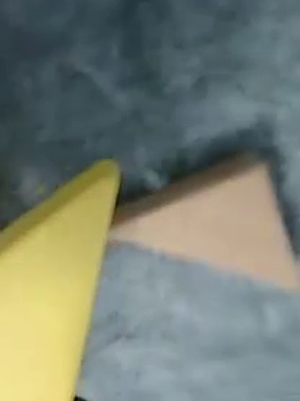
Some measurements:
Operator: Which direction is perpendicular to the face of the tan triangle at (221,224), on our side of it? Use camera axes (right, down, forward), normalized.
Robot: (0.23, 0.44, -0.87)
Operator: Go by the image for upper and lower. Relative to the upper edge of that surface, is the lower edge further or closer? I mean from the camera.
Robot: Further.
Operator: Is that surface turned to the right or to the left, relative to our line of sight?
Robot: Right.
